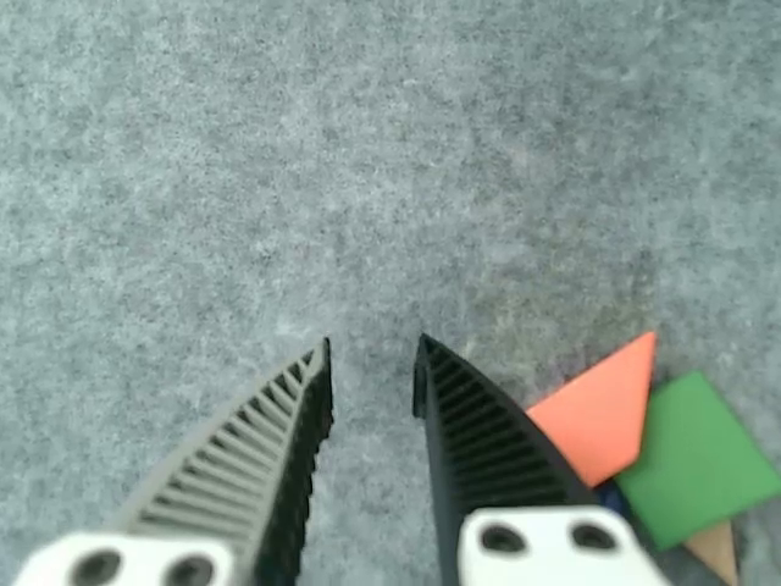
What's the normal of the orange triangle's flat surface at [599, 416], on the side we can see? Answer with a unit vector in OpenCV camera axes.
x=-0.41, y=-0.32, z=-0.85
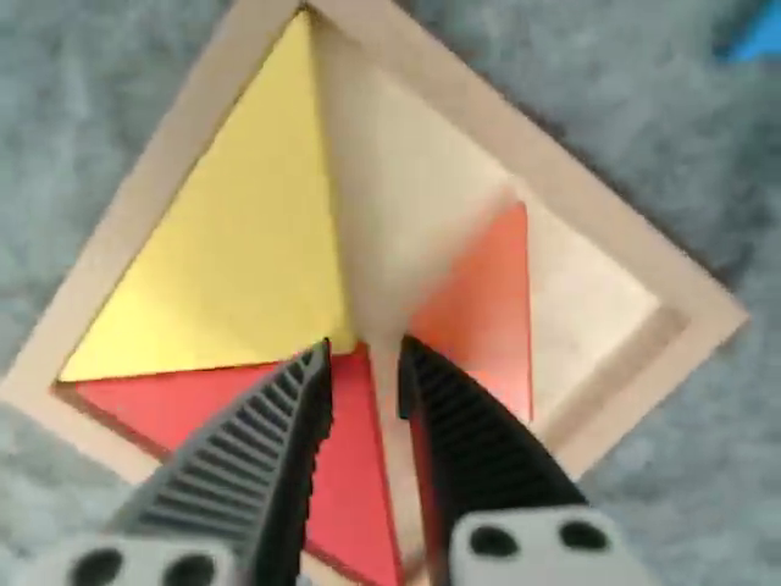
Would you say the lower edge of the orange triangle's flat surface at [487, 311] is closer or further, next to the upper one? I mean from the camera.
further
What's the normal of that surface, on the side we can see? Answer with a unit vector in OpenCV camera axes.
x=-0.08, y=0.32, z=-0.95
